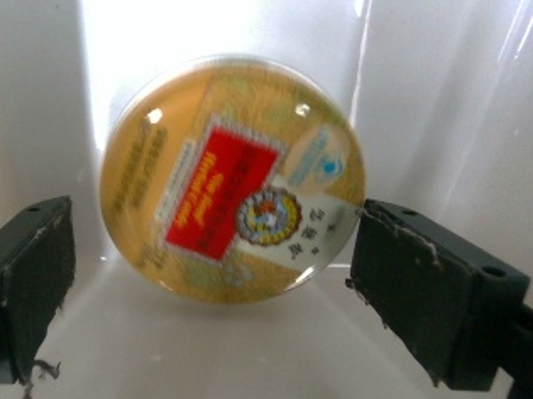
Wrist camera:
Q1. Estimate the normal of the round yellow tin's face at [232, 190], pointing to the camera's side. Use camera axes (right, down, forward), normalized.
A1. (0.17, 0.44, -0.88)

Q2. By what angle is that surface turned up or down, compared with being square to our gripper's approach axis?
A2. 9 degrees down.

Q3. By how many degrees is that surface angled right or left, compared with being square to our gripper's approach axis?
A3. 3 degrees left.

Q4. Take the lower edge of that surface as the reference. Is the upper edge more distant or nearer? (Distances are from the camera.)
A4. Nearer.

